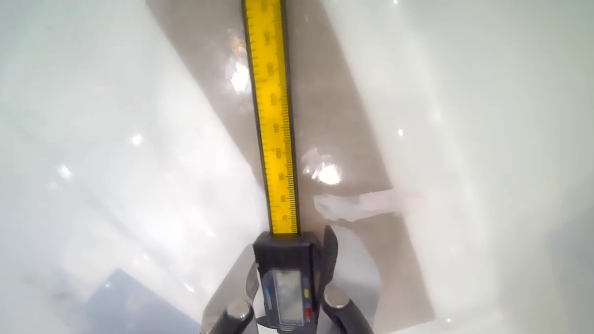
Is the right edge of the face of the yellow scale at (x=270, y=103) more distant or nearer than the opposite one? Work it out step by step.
Normal (right, down, forward): (-0.08, 0.15, -0.98)
Result: Nearer
